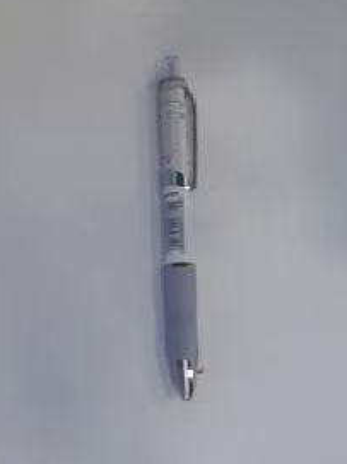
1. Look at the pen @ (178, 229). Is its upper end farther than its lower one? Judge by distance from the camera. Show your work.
Ends: upper (176, 56); lower (181, 399)
Axis, lower to upper (right, down, forward): x=-0.02, y=-0.96, z=0.26
Result: yes
